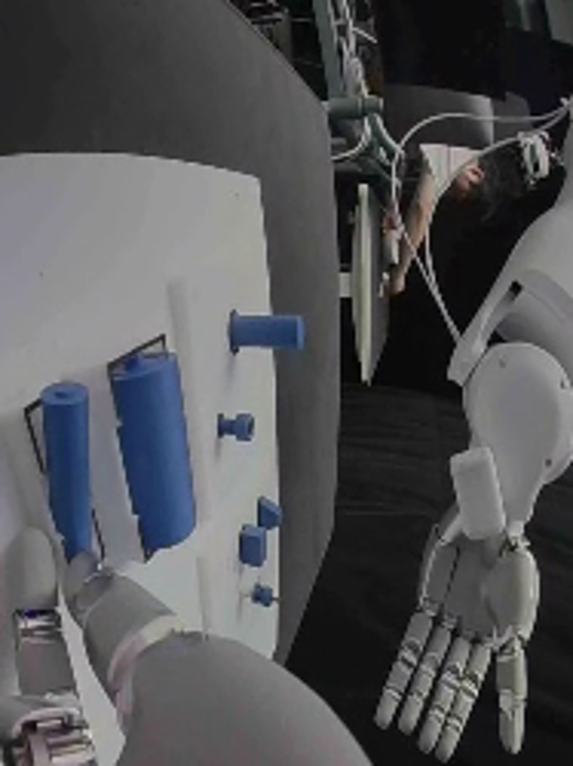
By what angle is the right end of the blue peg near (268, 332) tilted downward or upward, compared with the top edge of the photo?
down by 5°
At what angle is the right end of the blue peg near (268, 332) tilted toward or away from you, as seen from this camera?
toward by 19°
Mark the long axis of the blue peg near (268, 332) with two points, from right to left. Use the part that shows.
(305, 336) and (231, 330)
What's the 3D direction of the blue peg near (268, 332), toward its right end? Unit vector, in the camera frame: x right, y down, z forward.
(0.96, 0.10, -0.28)
